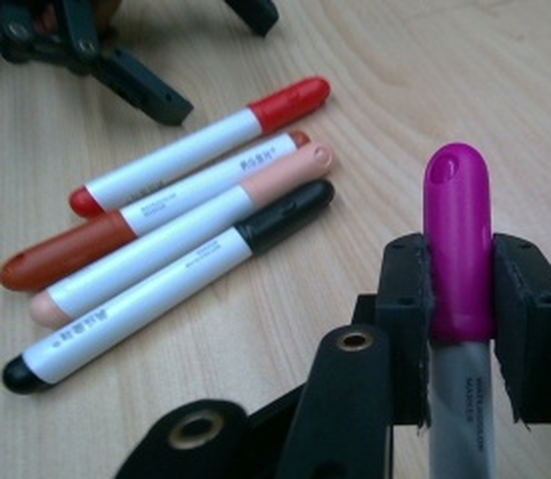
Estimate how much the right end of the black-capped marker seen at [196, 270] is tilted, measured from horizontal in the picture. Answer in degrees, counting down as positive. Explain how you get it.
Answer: Ends: right [332, 186]; left [7, 386]
Result: -31
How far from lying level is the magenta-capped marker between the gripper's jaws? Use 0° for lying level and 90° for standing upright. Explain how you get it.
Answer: Ends: upper [456, 144]; lower [463, 340]
Axis, lower to upper (right, down, forward): [0.09, -0.96, 0.28]
Up: [-0.22, -0.56, -0.80]
Result: 17 deg
